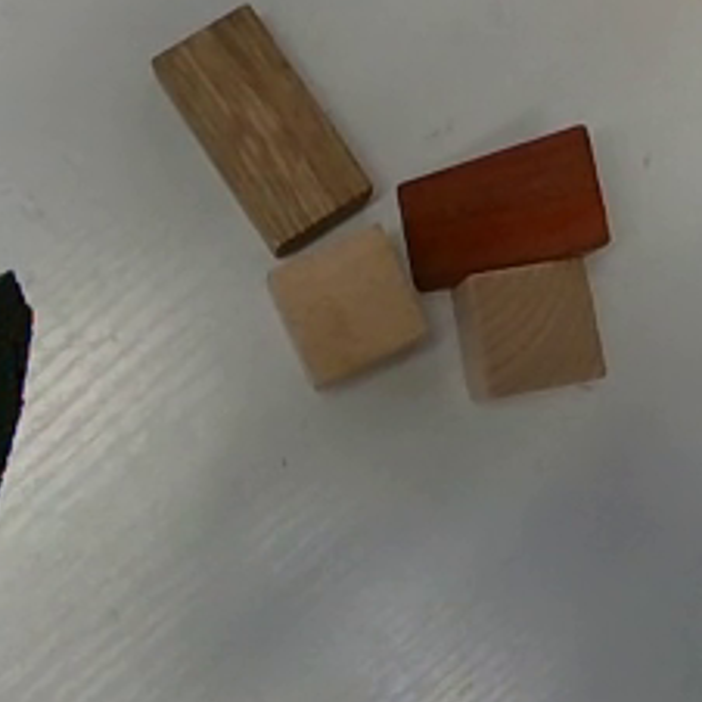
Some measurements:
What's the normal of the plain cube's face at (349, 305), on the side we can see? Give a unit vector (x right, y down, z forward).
(-0.03, -0.01, -1.00)
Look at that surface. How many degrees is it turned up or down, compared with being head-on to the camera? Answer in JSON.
{"direction": "up", "degrees": 3}
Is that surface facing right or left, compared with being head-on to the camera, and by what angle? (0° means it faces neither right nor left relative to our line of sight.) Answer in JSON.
{"direction": "left", "degrees": 2}
